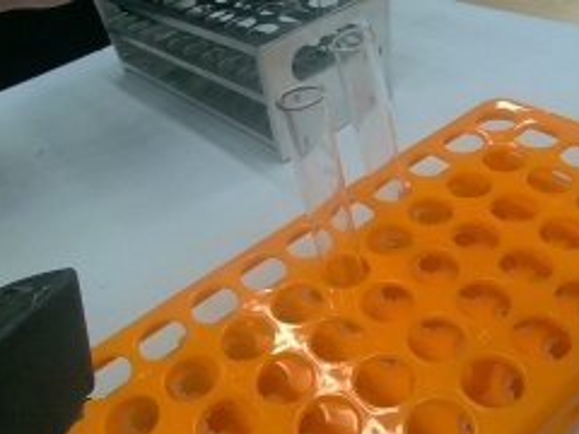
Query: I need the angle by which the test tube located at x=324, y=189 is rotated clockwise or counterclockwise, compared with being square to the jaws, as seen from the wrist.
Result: 15° counterclockwise
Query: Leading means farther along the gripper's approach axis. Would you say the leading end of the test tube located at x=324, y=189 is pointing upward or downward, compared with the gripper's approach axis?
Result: Downward
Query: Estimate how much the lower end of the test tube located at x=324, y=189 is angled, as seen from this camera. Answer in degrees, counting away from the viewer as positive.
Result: 43
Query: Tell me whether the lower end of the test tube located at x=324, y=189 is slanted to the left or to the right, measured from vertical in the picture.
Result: To the right
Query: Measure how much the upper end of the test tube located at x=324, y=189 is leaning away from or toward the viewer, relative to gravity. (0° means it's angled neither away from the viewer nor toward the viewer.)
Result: 5° toward the viewer
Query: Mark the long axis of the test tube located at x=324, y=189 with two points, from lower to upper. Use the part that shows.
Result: x=349, y=286 and x=298, y=86
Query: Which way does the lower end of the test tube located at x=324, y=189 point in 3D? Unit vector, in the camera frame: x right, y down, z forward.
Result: (0.24, 0.69, 0.68)
